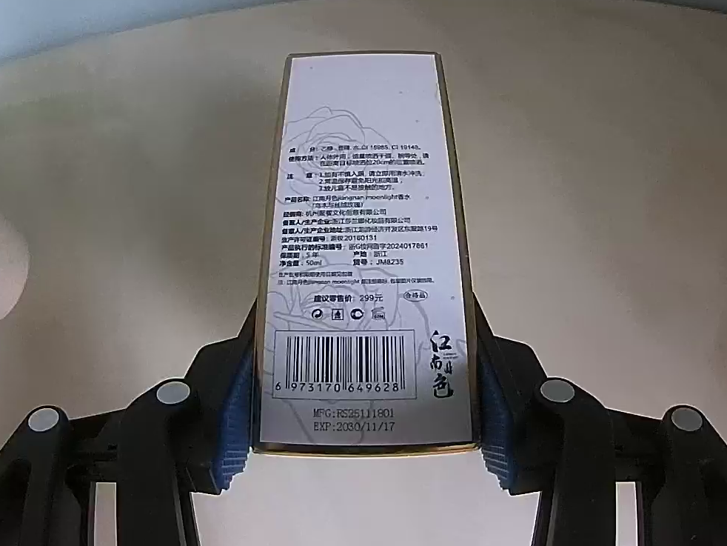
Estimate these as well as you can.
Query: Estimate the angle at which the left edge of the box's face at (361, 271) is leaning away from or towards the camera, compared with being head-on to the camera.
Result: 0°
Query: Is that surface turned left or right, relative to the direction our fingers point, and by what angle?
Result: 0°
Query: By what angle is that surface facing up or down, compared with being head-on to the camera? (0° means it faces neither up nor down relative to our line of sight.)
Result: Up by 18°
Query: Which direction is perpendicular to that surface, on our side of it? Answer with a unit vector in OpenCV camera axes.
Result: x=0.01, y=-0.31, z=-0.95
